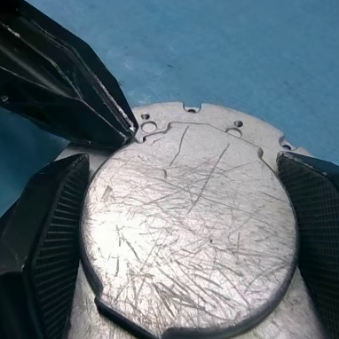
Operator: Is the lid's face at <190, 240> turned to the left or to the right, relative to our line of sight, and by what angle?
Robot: Right by 6 deg.
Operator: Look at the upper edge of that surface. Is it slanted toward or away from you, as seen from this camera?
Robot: Away.
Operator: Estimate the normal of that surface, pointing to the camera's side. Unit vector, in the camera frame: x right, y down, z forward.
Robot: (0.04, -0.63, -0.77)
